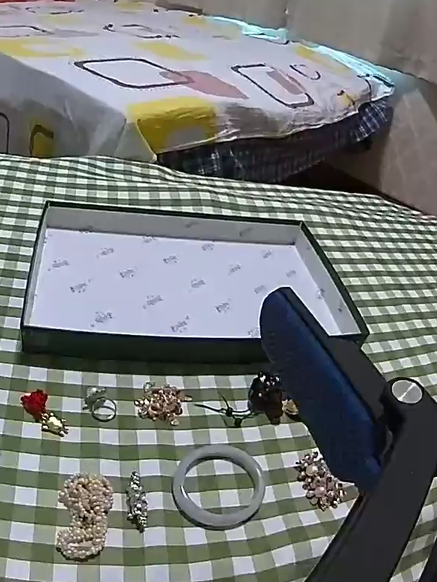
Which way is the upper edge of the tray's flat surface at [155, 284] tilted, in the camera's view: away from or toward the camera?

Away from the camera.

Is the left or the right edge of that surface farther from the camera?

The right edge.

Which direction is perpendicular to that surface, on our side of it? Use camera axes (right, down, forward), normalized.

[0.25, -0.75, -0.61]

